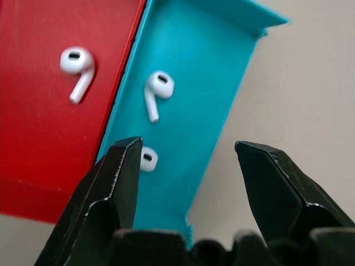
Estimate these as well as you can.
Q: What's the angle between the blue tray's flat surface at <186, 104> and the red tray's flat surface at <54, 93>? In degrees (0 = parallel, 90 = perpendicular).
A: 0°.
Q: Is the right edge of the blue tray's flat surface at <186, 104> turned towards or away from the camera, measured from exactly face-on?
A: Away.
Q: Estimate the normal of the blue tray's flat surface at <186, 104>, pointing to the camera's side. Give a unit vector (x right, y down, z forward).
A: x=0.19, y=0.20, z=-0.96
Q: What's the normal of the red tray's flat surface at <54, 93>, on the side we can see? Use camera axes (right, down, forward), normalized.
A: x=0.18, y=0.19, z=-0.96
